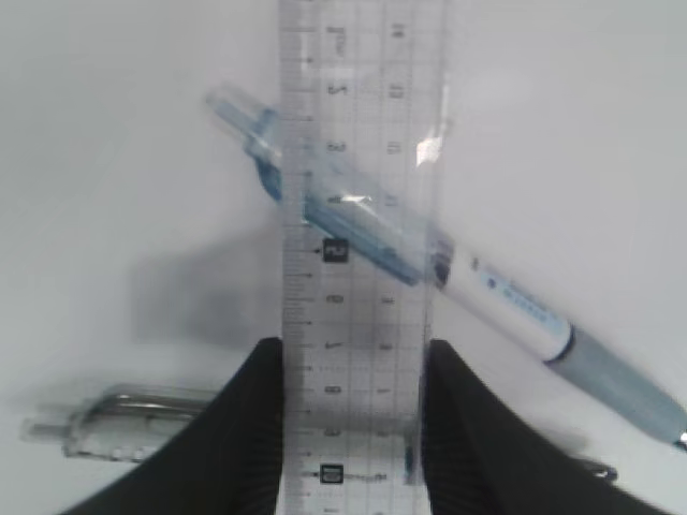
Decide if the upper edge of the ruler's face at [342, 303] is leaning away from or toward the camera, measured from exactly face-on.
toward
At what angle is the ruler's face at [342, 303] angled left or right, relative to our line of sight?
left by 4°
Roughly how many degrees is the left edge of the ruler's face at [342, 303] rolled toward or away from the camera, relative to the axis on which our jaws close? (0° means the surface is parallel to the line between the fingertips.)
away by 3°
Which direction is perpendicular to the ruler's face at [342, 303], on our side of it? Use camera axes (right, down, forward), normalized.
(-0.06, 0.26, -0.96)
